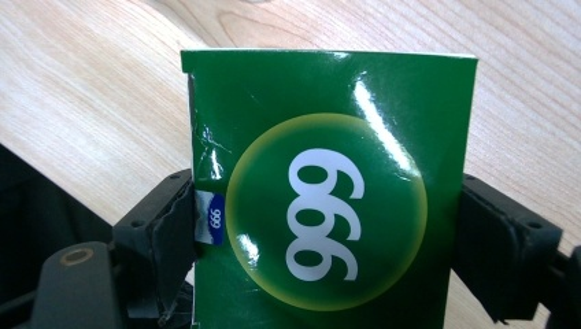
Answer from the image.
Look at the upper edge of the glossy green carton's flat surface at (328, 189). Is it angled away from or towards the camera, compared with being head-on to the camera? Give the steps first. Normal (right, down, forward): [-0.06, 0.16, -0.99]
Result: Towards
